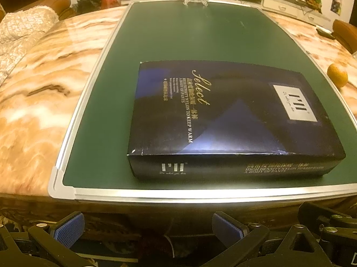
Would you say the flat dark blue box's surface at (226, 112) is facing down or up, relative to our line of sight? Up.
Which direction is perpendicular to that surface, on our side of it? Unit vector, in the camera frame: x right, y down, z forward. (0.02, -0.61, -0.79)
